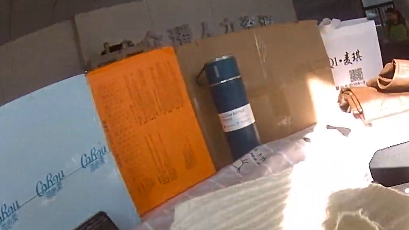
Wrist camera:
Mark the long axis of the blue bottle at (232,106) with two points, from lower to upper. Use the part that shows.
(247,155) and (218,57)
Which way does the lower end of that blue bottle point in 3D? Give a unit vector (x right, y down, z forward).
(0.32, 0.94, 0.08)
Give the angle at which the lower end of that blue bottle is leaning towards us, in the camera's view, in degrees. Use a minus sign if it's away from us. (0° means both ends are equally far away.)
-5
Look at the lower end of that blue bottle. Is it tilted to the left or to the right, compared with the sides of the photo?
right
